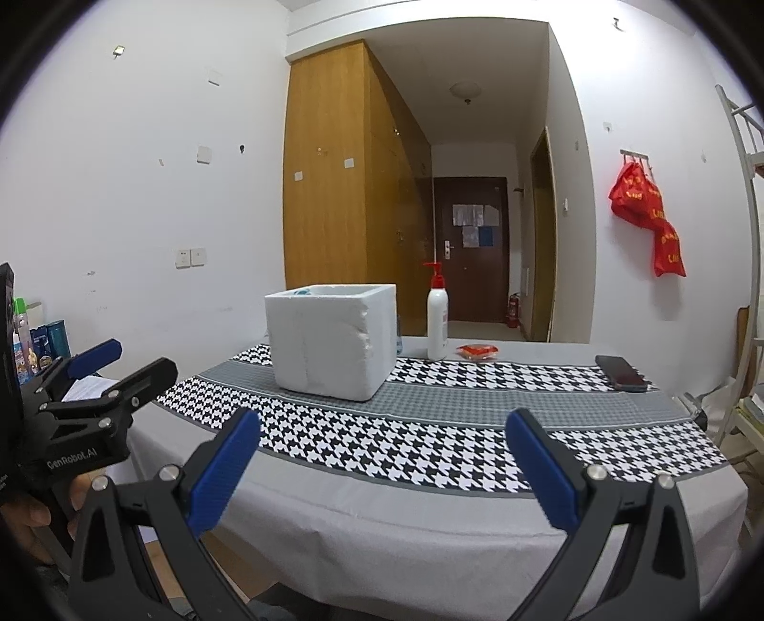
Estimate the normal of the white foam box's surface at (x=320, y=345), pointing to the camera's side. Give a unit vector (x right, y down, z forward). [-0.29, 0.19, -0.94]
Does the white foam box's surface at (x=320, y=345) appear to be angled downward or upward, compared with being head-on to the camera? down
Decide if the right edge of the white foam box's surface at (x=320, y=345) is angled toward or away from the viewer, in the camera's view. toward
